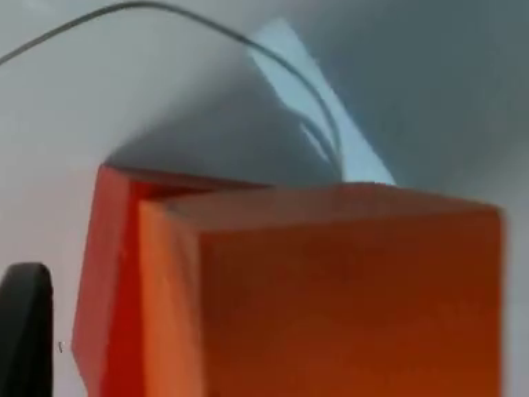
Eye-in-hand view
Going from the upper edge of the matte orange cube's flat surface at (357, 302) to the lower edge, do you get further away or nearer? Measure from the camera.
further away
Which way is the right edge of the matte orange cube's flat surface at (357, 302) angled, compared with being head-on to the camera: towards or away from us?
away
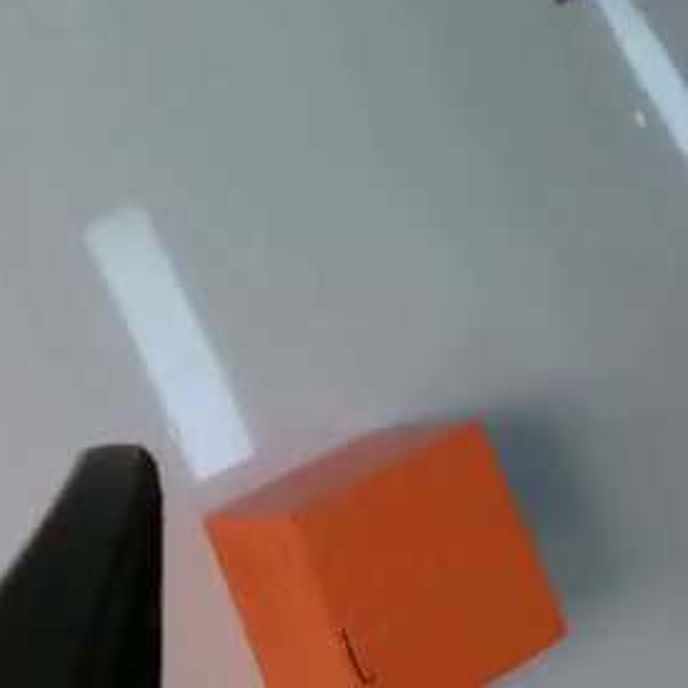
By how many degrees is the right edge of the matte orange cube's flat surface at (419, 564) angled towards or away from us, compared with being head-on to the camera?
away by 27°
